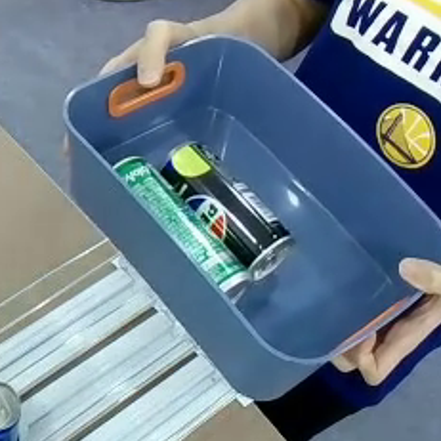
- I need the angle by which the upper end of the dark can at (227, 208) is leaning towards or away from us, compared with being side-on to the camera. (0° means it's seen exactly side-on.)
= 15 degrees away
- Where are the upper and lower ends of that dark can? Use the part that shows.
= (172, 153) and (280, 263)
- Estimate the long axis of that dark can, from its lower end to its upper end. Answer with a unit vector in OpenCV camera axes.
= [-0.67, -0.70, 0.25]
